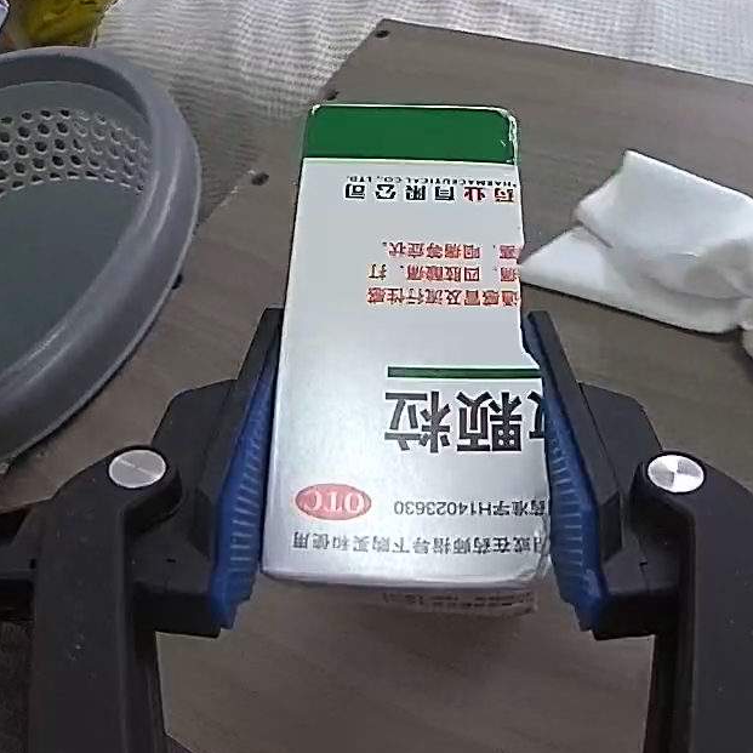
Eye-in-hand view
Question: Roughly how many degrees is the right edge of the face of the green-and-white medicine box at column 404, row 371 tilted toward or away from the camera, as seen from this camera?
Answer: 1 deg toward

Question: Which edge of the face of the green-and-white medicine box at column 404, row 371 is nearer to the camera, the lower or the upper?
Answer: lower

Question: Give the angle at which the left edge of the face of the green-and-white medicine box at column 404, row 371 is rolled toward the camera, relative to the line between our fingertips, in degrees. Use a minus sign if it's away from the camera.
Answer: -2

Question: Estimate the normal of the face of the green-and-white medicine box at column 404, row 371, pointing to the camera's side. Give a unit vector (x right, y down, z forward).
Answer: x=-0.06, y=-0.32, z=-0.95

